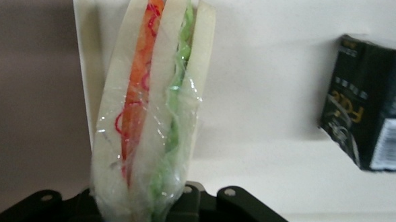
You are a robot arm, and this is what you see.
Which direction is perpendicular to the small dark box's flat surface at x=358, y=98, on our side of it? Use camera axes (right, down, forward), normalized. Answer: (-0.99, -0.07, -0.15)
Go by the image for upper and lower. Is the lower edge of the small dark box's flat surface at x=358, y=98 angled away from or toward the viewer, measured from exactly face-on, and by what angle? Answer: toward by 6°
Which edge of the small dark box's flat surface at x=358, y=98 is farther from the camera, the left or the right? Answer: left
